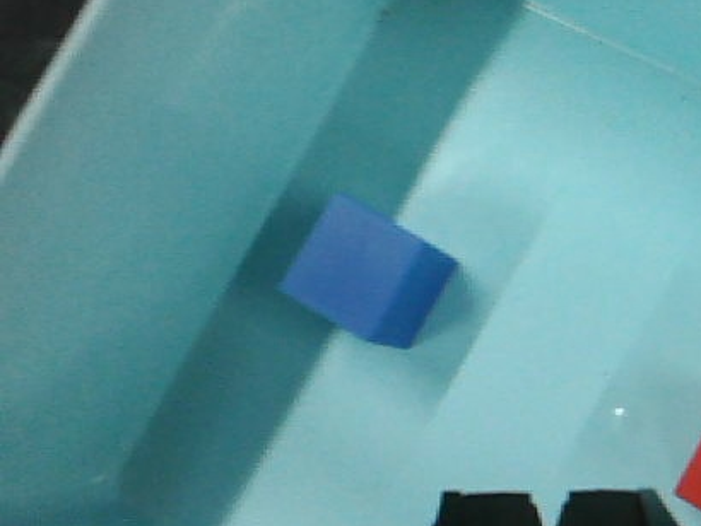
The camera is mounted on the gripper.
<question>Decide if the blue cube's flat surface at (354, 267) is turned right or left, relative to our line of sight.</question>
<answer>left</answer>
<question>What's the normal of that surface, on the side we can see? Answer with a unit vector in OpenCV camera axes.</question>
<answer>x=-0.38, y=-0.24, z=-0.89</answer>
